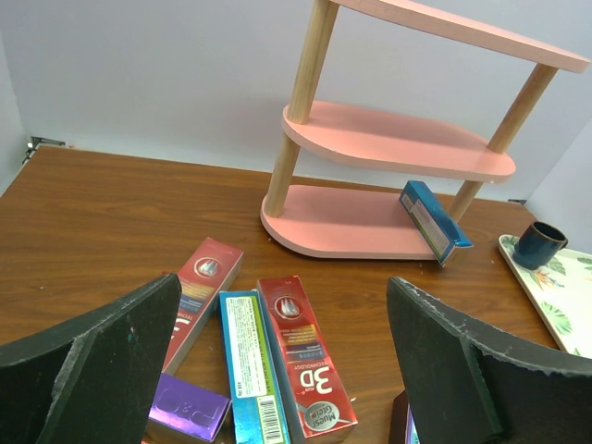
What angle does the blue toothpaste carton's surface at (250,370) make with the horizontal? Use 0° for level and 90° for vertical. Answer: 1 degree.
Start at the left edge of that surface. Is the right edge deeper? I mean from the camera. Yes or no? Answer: Yes.
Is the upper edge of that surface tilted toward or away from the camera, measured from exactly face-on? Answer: Away.
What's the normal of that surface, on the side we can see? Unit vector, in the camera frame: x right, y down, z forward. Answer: [0.23, -0.76, -0.61]
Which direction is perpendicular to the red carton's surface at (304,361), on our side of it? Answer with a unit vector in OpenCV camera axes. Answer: [0.22, -0.76, -0.61]
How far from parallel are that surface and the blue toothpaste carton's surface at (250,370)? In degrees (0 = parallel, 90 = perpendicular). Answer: 0 degrees.
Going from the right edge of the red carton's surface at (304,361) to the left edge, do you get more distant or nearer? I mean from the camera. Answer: Nearer.
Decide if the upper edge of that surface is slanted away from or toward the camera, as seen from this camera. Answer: Away.
